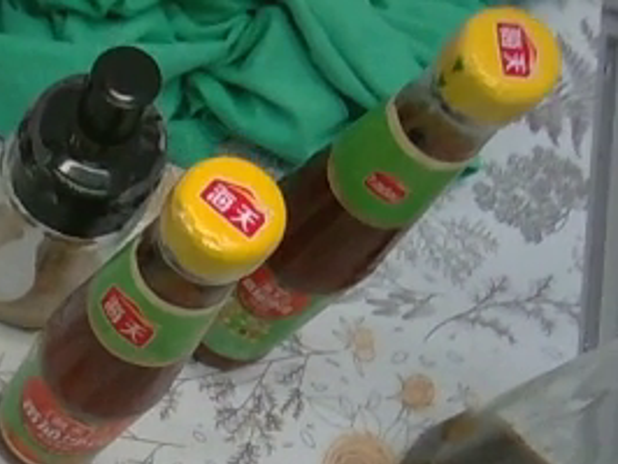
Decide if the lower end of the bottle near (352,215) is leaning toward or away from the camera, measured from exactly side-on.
Away
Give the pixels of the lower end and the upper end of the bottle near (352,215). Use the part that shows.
(211,370) and (534,17)
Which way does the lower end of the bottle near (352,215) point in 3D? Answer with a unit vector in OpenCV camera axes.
[-0.46, 0.57, 0.69]
